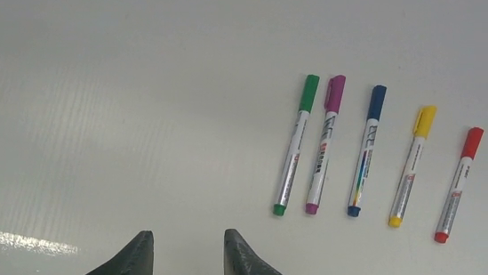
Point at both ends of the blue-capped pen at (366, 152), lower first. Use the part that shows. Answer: (352, 216) and (379, 85)
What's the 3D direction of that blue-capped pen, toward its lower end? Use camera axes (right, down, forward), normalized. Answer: [-0.27, 0.89, -0.38]
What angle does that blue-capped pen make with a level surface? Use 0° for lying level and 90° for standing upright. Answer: 3 degrees
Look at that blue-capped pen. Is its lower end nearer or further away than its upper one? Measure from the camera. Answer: nearer
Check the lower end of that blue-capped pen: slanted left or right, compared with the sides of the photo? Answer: left
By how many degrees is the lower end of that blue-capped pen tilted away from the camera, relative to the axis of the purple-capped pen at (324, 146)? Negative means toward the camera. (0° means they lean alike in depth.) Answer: 0
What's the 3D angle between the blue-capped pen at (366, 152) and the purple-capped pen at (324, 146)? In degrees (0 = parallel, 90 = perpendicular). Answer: 2 degrees
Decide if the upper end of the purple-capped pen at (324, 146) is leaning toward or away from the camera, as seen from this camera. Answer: away
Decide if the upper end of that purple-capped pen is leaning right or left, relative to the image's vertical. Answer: right
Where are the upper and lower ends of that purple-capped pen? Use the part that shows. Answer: (338, 74) and (311, 214)
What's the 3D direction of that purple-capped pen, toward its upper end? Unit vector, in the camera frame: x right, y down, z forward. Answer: [0.23, -0.89, 0.38]
